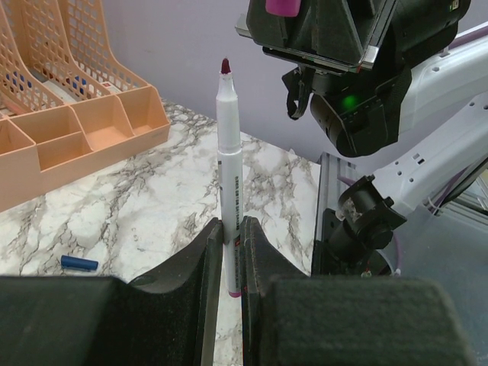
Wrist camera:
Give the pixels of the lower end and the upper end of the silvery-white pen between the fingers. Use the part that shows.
(233, 297) and (227, 59)

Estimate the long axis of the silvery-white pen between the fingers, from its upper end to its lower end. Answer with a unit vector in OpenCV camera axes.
x=-0.01, y=0.85, z=0.52

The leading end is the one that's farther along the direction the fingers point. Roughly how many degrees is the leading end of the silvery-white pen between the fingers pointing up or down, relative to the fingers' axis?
up by 72 deg

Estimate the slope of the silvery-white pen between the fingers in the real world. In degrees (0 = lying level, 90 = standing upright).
70 deg

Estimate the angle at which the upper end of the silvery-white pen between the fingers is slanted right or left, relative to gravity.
left by 19 deg

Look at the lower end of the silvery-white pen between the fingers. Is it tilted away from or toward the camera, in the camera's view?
away from the camera

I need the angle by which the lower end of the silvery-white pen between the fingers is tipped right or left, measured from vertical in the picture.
right by 1 deg

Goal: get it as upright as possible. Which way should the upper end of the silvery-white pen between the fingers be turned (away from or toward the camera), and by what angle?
turn it toward the camera by 5 deg

